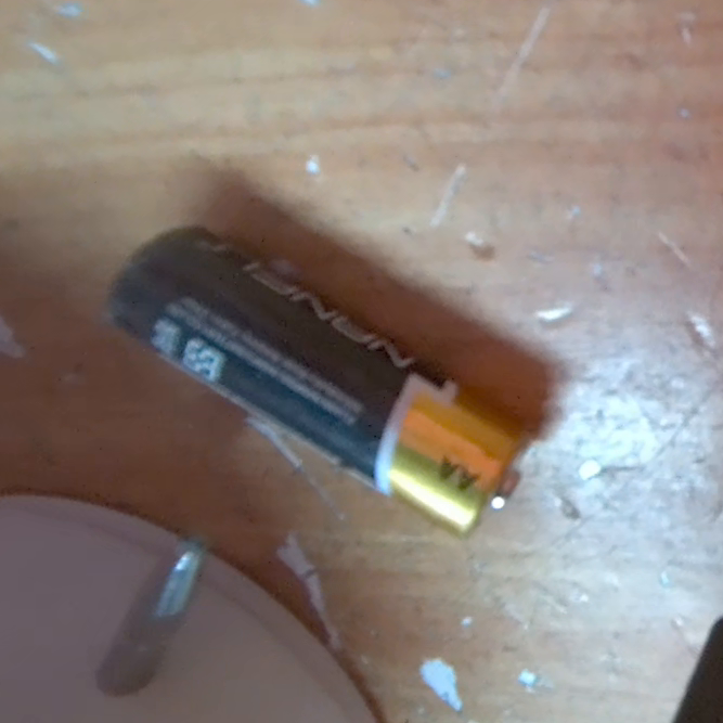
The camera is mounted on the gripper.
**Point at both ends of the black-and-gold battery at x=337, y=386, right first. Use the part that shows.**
x=507, y=495 and x=132, y=256

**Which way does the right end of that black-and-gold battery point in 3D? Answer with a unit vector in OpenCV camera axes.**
x=0.78, y=0.55, z=-0.31

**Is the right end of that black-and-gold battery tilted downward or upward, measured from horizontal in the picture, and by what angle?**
33 degrees down

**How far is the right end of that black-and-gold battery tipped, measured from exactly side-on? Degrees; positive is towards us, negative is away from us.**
19

